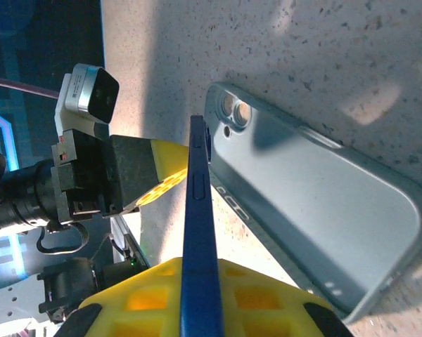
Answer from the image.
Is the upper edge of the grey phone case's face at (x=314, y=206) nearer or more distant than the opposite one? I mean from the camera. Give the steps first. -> Normal (right, down, forward): x=-0.86, y=0.11, z=-0.49
Result: Nearer.
